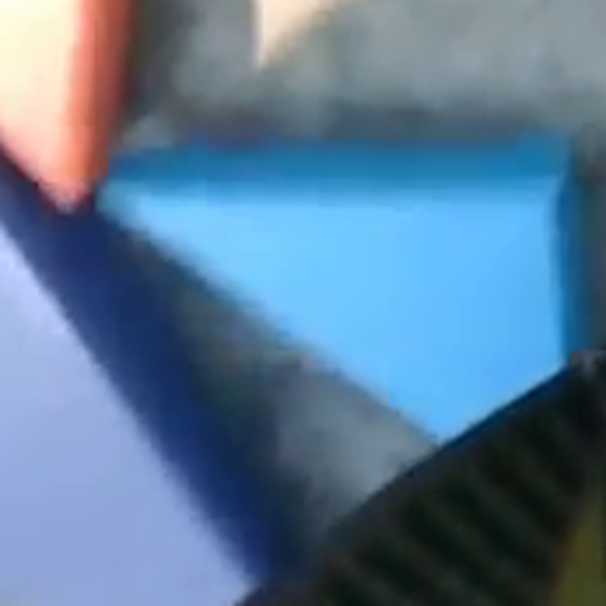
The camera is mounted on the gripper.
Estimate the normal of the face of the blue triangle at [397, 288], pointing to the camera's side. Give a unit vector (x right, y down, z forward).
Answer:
x=-0.31, y=0.56, z=-0.77
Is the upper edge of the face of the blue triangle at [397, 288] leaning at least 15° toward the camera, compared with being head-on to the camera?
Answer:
Yes
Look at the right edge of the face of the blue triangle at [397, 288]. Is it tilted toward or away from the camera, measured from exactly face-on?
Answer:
Toward
